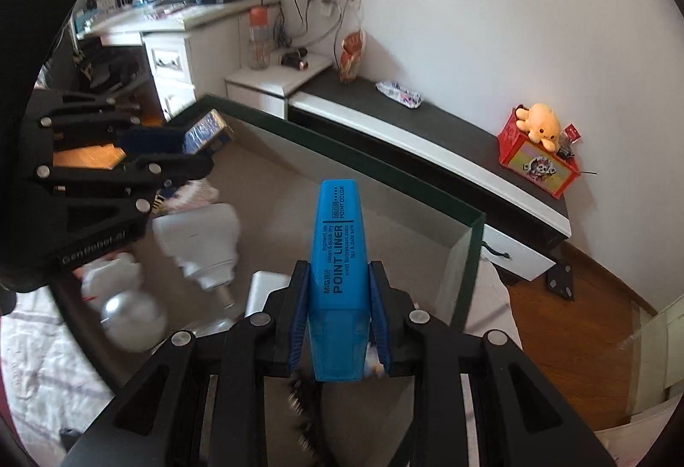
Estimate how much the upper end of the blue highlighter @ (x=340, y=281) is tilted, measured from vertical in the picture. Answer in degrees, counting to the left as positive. 1
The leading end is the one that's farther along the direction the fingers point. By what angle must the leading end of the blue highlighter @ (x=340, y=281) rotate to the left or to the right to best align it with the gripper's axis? turn it right by 1 degree
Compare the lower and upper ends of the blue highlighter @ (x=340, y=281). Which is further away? upper
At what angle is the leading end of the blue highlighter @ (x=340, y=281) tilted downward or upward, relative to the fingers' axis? up by 33 degrees
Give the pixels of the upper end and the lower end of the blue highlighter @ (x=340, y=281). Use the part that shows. (x=338, y=180) and (x=341, y=381)
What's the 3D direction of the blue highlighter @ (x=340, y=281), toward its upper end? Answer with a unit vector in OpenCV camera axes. x=-0.02, y=-0.82, z=0.58
